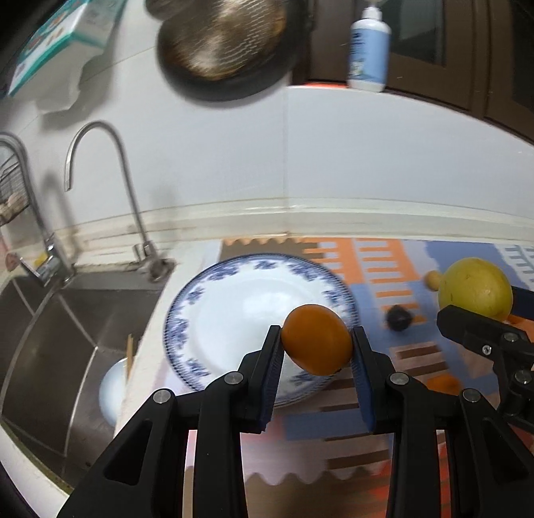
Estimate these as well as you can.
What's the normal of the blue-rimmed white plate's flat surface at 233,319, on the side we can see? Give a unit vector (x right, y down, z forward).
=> x=-0.04, y=-0.79, z=-0.61
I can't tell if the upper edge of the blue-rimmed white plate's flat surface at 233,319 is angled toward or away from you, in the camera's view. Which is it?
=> away
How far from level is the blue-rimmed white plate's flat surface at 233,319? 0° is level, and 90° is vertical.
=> 3 deg
